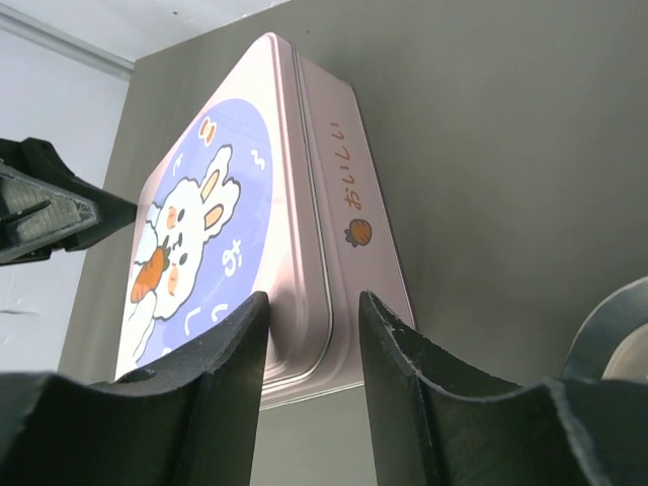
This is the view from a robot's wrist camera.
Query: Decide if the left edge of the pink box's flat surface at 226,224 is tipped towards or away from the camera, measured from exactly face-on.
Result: Away
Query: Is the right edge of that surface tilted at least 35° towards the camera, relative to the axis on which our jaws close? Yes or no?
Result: Yes
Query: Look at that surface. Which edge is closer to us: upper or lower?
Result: Lower
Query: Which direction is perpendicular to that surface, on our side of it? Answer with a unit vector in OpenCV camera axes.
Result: [-0.73, -0.23, -0.64]
